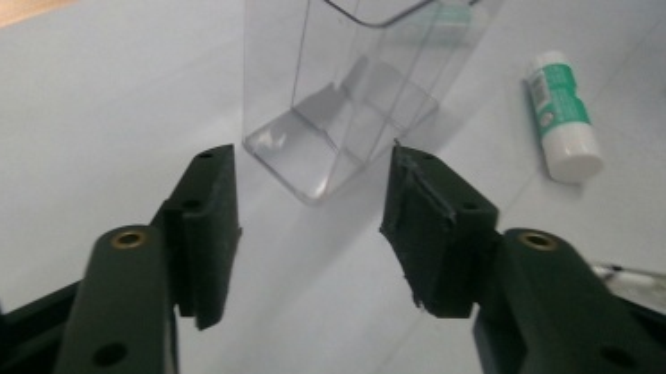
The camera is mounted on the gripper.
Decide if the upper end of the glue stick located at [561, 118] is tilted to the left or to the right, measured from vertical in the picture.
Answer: Left
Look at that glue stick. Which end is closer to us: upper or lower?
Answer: Lower
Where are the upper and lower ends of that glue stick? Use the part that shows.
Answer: [545, 52] and [577, 182]
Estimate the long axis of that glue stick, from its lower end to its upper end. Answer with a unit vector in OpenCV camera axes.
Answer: x=0.13, y=-0.80, z=0.59
